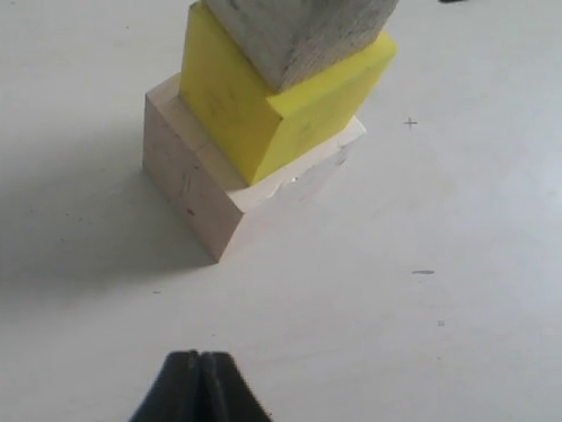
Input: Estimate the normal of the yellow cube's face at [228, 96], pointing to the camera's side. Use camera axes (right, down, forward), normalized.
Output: x=-0.75, y=0.50, z=-0.43
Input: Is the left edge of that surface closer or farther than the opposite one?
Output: farther
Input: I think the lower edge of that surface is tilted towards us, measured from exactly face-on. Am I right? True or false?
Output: false
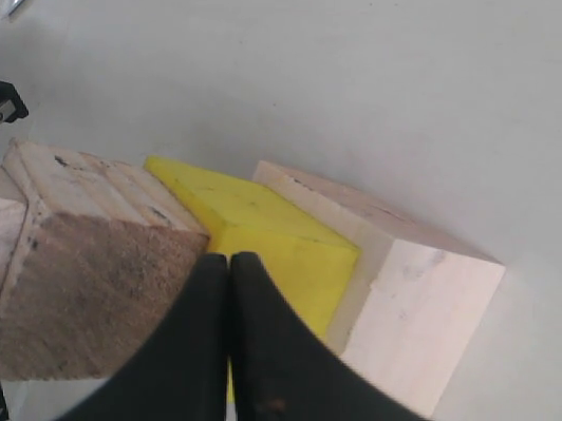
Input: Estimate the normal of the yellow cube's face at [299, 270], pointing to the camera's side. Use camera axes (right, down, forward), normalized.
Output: x=0.58, y=0.35, z=-0.74
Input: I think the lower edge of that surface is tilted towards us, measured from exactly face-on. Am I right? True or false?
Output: false
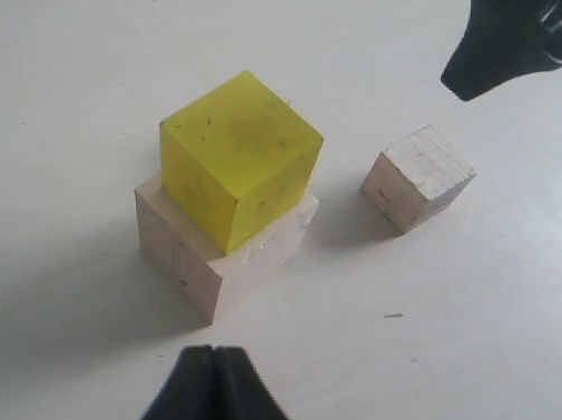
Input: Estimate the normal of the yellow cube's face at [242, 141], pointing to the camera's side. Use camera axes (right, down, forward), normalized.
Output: x=0.17, y=-0.48, z=-0.86
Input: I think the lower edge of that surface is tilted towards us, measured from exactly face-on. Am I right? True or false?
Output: true
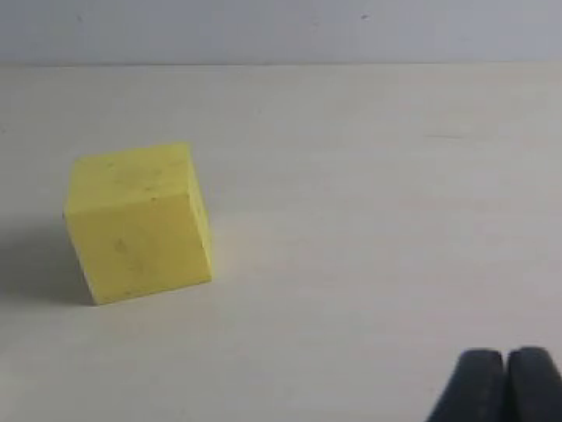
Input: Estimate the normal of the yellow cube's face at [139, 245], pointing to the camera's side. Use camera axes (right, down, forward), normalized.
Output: x=0.11, y=0.52, z=-0.85
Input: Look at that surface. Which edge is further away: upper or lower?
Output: lower
